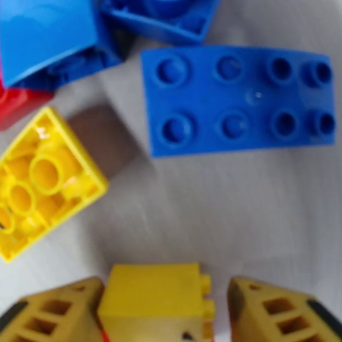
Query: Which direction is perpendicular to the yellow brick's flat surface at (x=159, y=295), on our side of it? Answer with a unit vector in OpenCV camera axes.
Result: (-0.10, -0.96, -0.27)
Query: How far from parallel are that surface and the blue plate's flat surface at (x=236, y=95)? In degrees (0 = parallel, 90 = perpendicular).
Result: 88 degrees.
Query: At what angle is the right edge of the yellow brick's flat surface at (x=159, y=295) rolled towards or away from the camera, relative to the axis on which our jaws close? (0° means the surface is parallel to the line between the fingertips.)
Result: Towards by 6 degrees.
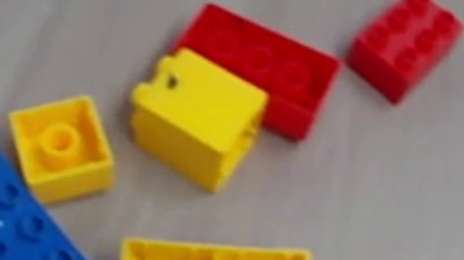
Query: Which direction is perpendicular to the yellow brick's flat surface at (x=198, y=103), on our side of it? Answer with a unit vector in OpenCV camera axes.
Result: (0.11, -0.49, -0.86)
